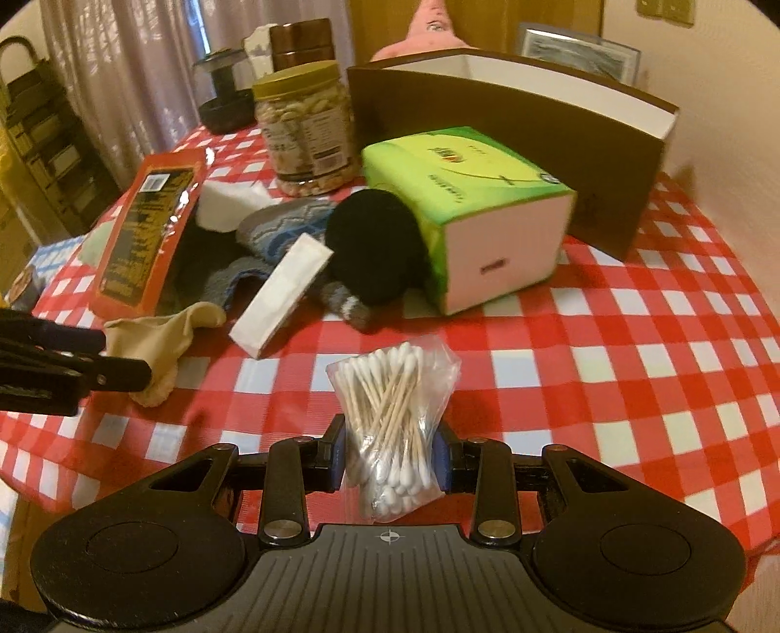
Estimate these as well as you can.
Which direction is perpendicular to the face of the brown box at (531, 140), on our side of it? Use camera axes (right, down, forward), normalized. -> [-0.69, 0.60, -0.42]
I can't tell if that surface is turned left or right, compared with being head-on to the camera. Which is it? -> Left
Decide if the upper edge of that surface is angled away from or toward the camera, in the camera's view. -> Toward the camera
